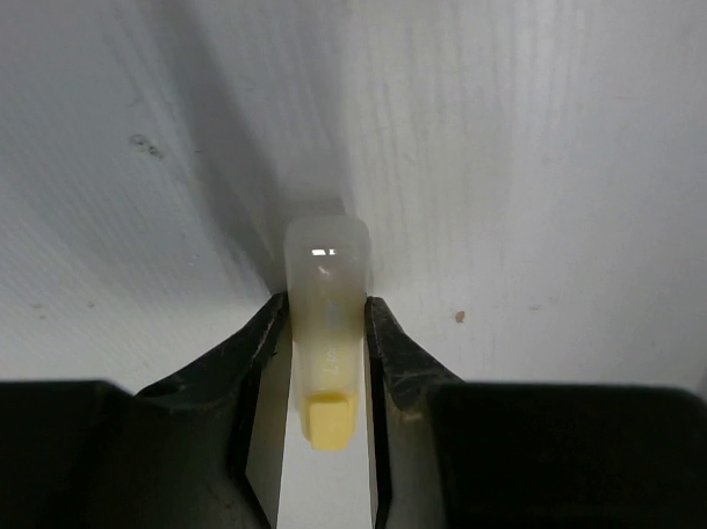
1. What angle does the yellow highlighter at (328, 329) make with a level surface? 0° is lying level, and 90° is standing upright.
13°
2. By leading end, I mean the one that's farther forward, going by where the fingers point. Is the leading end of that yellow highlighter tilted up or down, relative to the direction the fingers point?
up
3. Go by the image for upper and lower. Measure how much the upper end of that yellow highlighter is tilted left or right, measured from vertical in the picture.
left by 2°
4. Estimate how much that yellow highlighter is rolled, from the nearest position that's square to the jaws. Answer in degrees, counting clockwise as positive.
0
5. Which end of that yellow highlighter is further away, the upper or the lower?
lower
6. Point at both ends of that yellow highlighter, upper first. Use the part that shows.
(325, 216) and (331, 450)
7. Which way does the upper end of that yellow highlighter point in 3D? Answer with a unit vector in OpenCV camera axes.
(0.01, -0.86, -0.51)
